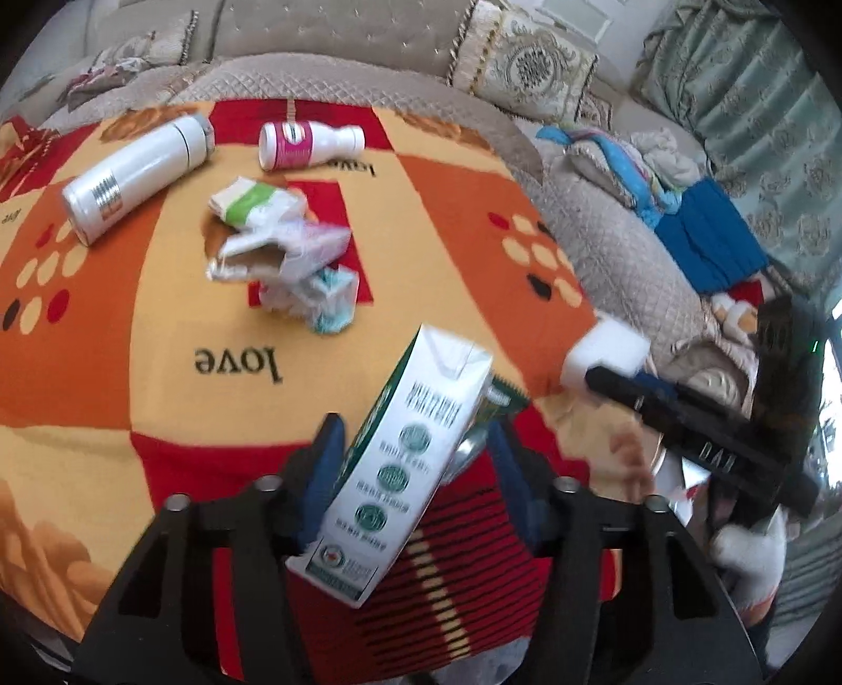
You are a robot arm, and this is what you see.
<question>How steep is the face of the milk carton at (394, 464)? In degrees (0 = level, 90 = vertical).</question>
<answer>25°.</answer>
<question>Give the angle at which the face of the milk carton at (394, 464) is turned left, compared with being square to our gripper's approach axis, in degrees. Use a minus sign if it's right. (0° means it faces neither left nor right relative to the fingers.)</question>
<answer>4</answer>
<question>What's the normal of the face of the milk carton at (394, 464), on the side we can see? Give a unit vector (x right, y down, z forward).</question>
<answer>[-0.04, -0.29, -0.96]</answer>
